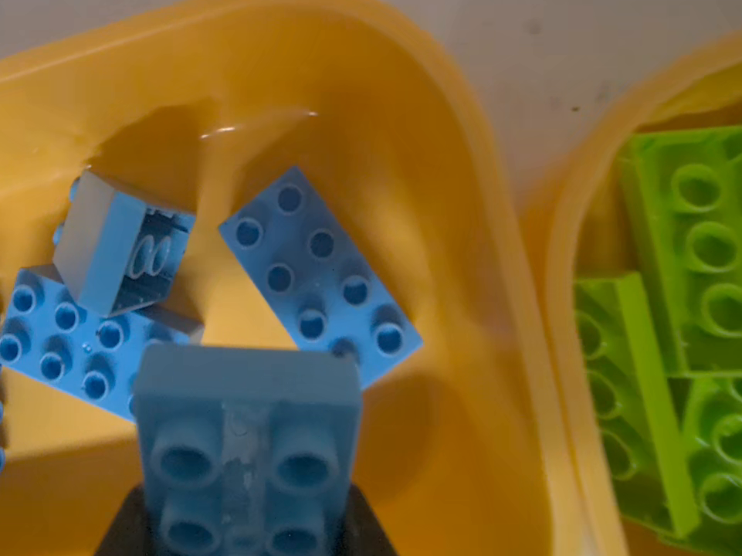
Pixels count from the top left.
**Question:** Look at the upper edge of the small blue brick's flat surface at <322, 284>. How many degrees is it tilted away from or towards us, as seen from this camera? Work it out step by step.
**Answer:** Normal (right, down, forward): (0.05, 0.09, -0.99)
Result: 6° towards us

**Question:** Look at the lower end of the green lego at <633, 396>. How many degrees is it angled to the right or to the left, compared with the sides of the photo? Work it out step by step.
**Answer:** Ends: lower <661, 534>; upper <608, 276>
Result: 11° to the right

